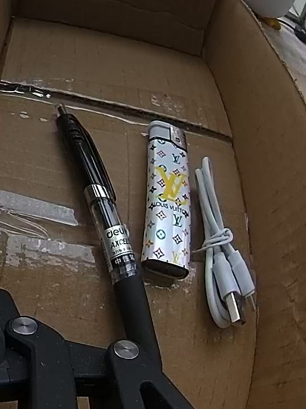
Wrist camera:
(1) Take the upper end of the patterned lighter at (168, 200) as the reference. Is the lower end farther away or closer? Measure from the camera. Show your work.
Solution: Ends: lower (162, 279); upper (166, 120)
Axis, upper to lower (right, down, forward): x=-0.04, y=0.79, z=-0.61
Result: closer
